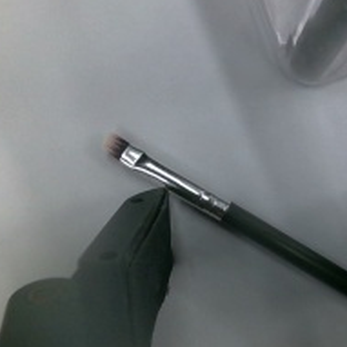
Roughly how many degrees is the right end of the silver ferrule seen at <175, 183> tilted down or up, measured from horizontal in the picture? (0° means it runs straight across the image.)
32° down

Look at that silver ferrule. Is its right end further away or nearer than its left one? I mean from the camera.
nearer

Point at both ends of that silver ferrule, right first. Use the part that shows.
<224, 213> and <123, 151>

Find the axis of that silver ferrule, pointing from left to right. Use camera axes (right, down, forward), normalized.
x=0.83, y=0.52, z=-0.19

